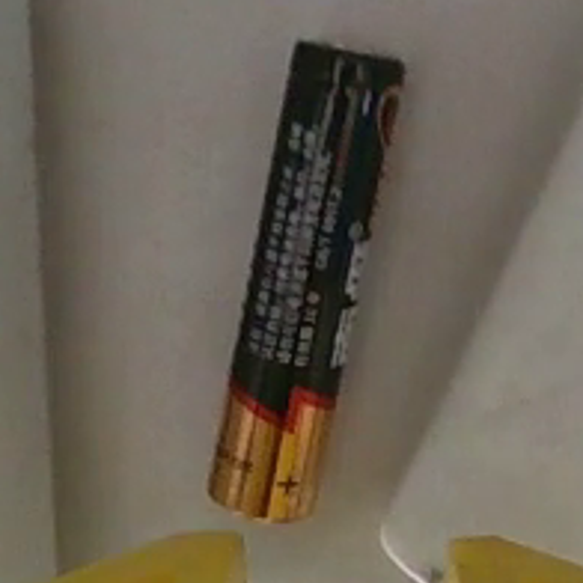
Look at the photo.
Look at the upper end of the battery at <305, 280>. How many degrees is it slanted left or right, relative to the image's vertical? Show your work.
Ends: upper <348, 50>; lower <260, 519>
Result: right by 11 degrees
